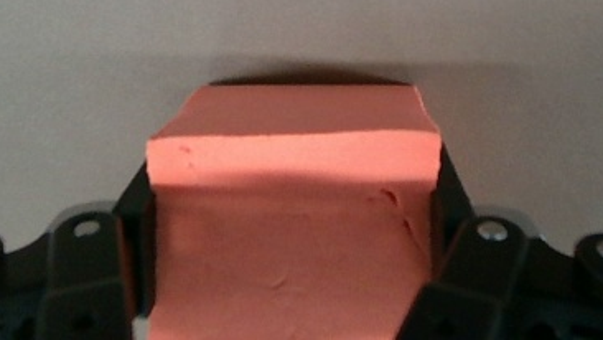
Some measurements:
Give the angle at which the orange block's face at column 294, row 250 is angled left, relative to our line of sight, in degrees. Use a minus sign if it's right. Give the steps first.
Normal (right, down, forward): (-0.05, 0.16, -0.99)
Result: 3
